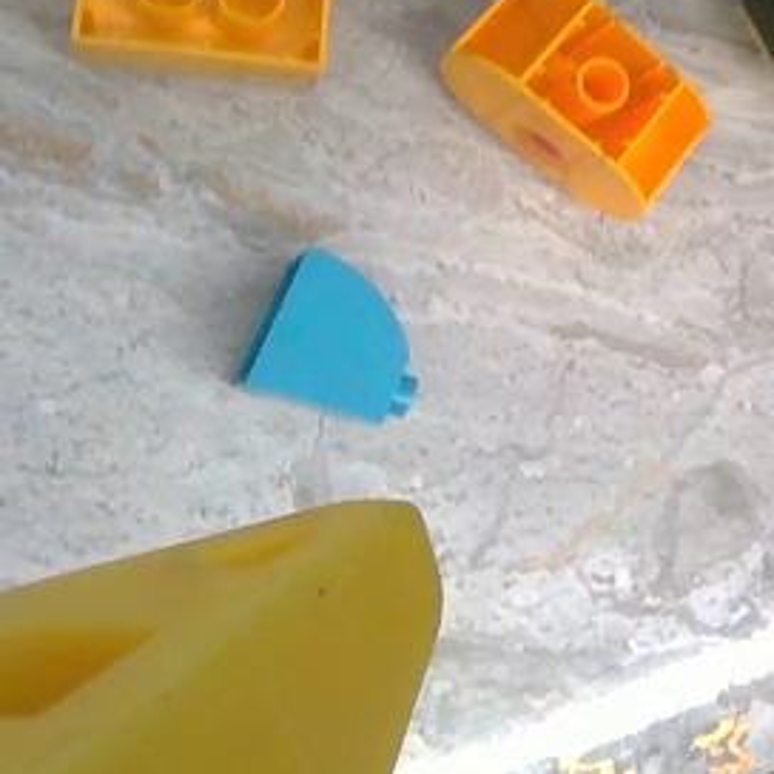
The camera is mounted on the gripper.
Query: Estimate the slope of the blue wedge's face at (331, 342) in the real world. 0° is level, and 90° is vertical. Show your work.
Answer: Normal (right, down, forward): x=0.16, y=0.00, z=-0.99
Up: x=0.18, y=0.01, z=-0.98
Result: 1°
